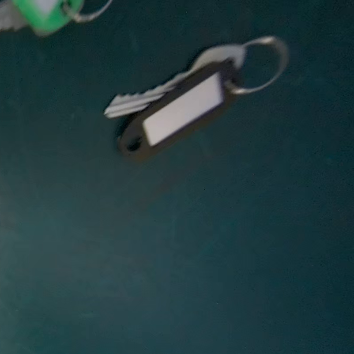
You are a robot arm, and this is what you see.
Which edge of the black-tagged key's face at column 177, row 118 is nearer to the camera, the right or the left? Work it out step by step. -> Normal (right, down, forward): [0.61, 0.39, -0.69]
Result: left
